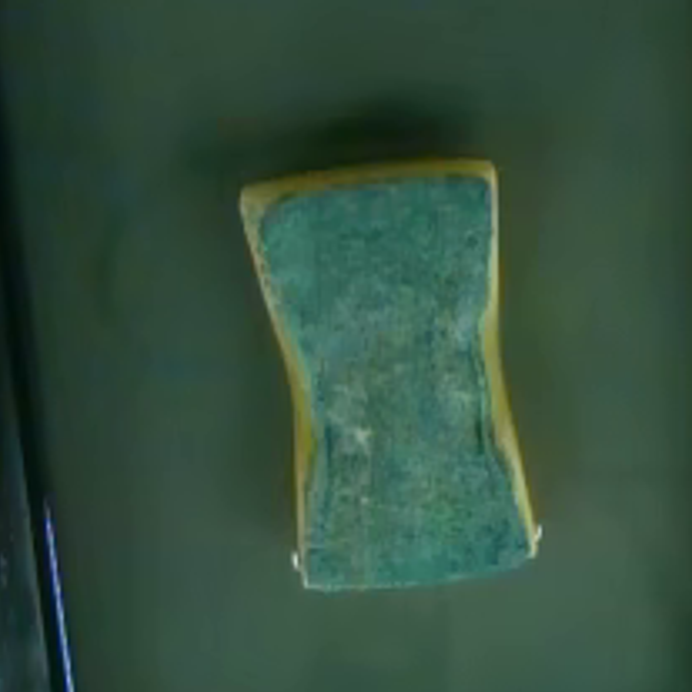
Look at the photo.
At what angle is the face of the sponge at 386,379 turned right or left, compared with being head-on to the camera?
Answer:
left by 1°
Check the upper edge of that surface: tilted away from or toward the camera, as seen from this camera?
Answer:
toward the camera
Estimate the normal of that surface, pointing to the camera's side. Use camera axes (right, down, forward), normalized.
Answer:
x=-0.05, y=0.18, z=-0.98
